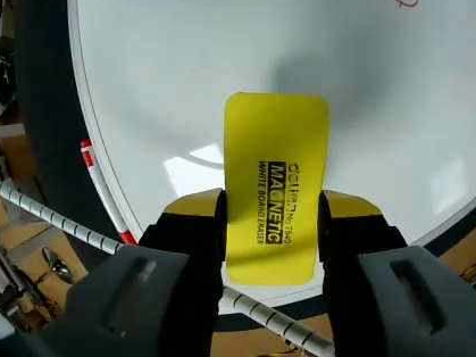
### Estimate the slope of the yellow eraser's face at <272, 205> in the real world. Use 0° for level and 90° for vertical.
1 degree.

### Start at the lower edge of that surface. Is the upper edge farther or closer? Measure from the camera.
Closer.

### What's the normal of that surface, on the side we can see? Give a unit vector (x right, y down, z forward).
x=-0.11, y=0.35, z=-0.93

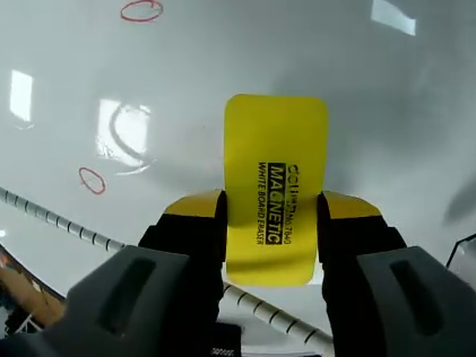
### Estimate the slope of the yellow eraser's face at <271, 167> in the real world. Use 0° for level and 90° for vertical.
10 degrees.

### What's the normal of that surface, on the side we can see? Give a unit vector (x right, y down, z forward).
x=-0.14, y=0.23, z=-0.96

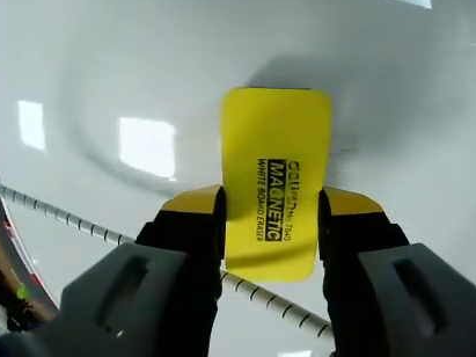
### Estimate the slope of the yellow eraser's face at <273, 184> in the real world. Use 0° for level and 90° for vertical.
4 degrees.

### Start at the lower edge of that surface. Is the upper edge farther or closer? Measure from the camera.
Closer.

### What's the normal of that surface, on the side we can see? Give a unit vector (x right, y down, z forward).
x=-0.11, y=0.46, z=-0.88

